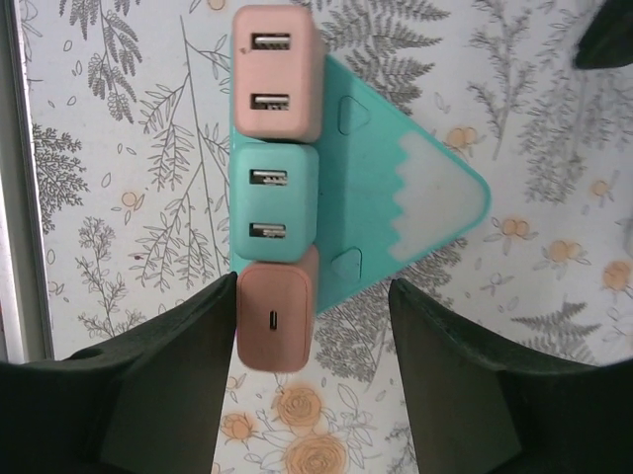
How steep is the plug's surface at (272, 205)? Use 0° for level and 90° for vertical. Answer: 5°
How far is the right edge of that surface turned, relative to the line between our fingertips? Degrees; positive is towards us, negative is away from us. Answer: -1
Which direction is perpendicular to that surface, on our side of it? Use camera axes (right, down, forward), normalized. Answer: (0.01, 0.21, -0.98)
